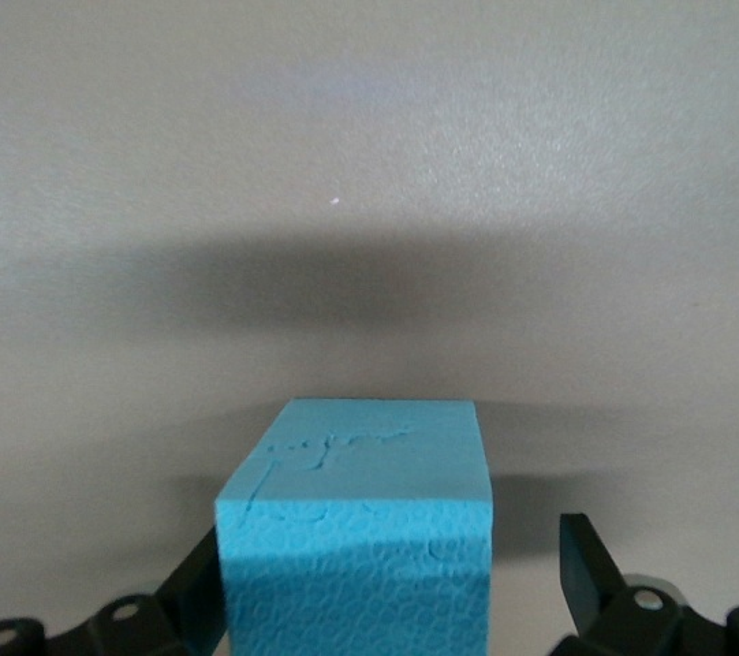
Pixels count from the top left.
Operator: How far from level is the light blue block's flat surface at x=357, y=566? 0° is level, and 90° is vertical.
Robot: 0°
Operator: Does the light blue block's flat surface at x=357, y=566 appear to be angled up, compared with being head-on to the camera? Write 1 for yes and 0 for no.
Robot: 0
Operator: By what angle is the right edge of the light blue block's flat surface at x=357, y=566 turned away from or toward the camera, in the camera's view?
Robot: toward by 9°
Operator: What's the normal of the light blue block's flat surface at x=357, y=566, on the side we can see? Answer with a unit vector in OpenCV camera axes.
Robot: [-0.13, 0.20, -0.97]
